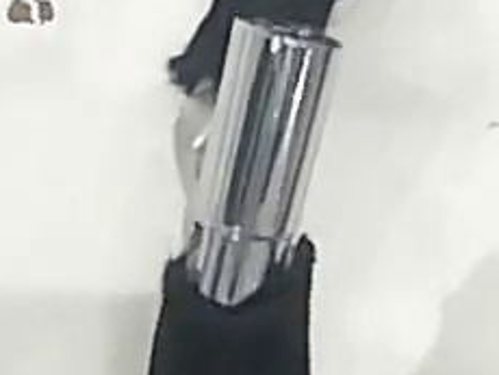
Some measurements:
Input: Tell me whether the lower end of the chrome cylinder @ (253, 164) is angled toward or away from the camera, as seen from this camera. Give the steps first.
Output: Ends: lower (221, 305); upper (285, 24)
Axis, upper to lower (right, down, forward): [-0.22, 0.95, 0.20]
Result: Away
